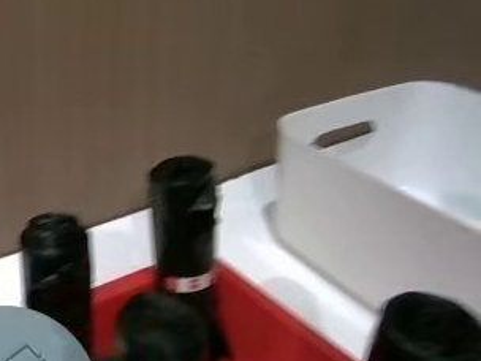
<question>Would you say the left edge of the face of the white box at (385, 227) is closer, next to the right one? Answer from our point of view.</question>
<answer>No</answer>
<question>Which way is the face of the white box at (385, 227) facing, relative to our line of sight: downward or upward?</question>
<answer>Down</answer>
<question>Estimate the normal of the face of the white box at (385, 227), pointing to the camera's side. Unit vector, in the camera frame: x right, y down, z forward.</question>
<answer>x=-0.78, y=0.30, z=-0.55</answer>
